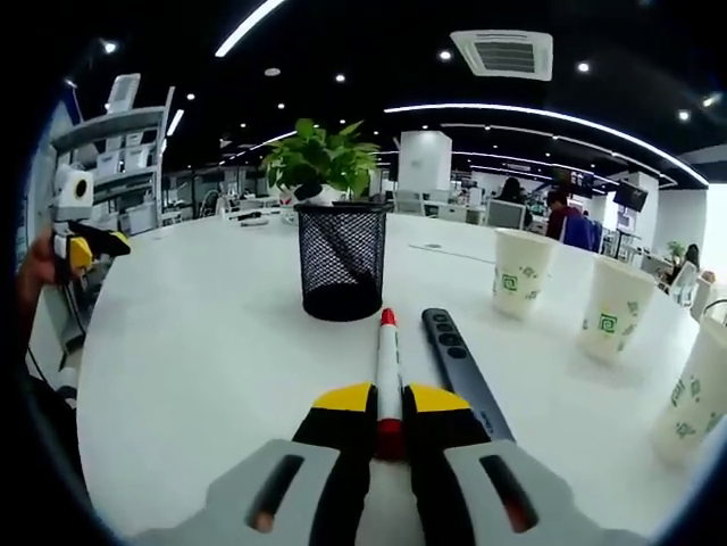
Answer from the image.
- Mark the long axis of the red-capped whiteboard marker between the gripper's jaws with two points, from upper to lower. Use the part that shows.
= x=388, y=308 and x=391, y=460
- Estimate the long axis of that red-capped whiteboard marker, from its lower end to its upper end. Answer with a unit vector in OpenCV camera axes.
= (0.09, -0.20, 0.97)
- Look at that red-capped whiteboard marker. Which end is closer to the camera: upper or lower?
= lower
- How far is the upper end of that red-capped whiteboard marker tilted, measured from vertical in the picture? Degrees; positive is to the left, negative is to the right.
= 1
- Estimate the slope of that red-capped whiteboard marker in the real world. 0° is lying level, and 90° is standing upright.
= 8 deg
